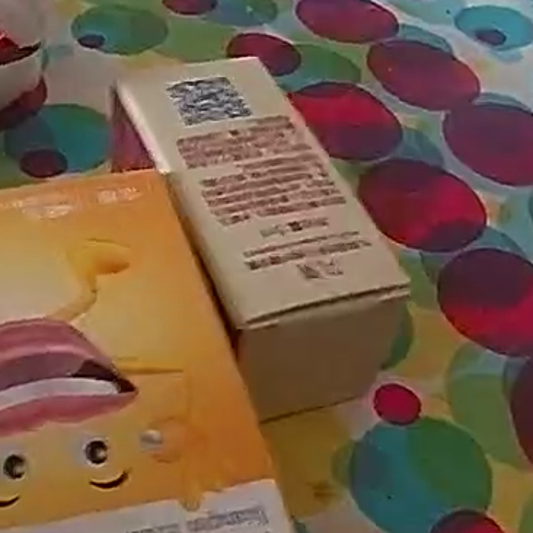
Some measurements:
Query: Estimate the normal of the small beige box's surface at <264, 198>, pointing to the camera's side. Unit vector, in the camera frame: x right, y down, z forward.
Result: (0.15, -0.68, -0.72)
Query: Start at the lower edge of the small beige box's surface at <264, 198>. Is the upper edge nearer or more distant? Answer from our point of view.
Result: more distant
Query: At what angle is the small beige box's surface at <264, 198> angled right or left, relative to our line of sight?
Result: 12° right
